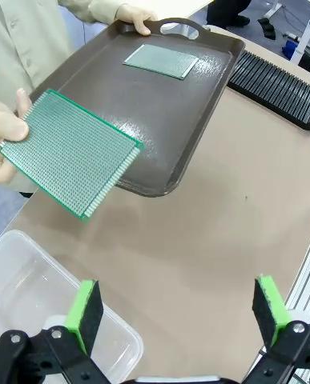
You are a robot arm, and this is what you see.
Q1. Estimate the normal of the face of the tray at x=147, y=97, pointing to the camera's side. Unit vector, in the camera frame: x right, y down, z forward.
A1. (-0.05, -0.49, -0.87)

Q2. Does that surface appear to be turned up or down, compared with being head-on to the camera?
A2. up

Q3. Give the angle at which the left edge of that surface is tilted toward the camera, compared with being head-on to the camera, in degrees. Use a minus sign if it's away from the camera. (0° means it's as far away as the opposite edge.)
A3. -6

